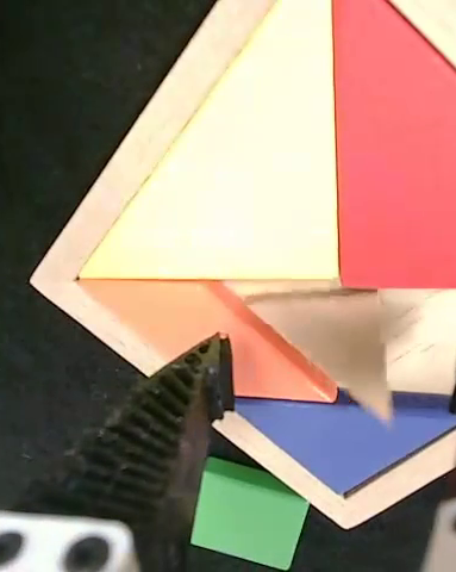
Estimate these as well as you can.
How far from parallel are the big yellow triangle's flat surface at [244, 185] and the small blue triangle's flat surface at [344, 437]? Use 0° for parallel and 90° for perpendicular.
3 deg
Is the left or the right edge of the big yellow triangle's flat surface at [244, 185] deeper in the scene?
left
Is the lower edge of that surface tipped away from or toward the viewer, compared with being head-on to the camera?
away
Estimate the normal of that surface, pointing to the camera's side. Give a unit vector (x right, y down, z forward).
x=-0.20, y=0.45, z=-0.87
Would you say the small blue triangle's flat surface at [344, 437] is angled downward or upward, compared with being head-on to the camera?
down
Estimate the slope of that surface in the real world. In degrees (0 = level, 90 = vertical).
2 deg
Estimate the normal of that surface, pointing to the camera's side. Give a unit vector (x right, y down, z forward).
x=-0.20, y=0.49, z=-0.85
